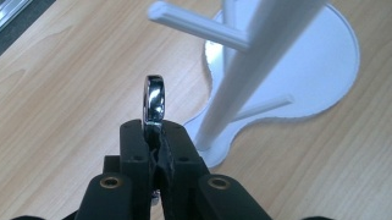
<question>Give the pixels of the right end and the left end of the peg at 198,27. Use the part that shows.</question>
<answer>250,43 and 148,11</answer>
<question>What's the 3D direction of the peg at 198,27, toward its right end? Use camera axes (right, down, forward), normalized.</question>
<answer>x=0.72, y=0.08, z=0.69</answer>
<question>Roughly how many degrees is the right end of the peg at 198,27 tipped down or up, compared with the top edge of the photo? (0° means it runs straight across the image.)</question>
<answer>18° down</answer>
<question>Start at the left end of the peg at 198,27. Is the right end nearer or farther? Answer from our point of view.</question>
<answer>Farther</answer>
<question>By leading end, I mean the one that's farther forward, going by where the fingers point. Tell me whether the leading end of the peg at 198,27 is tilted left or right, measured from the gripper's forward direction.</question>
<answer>Right</answer>
